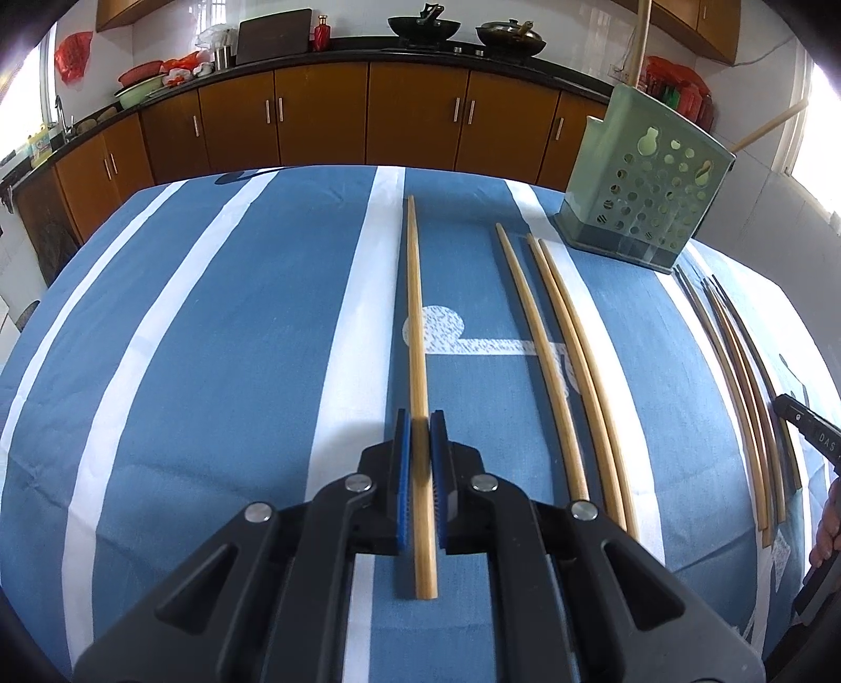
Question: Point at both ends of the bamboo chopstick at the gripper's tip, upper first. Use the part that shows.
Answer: column 410, row 196 and column 427, row 599

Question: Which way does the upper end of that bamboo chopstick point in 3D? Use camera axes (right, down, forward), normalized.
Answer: [-0.04, -0.77, 0.64]

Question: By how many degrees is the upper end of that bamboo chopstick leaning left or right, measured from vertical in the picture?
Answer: Left by 2°

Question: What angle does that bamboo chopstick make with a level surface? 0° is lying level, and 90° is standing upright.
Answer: 1°

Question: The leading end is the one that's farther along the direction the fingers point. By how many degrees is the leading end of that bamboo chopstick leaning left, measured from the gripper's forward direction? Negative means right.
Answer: 2

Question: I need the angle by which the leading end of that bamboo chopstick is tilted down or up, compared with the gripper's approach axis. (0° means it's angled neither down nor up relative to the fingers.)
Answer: Up by 35°

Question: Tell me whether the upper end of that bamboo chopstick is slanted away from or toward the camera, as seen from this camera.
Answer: Away

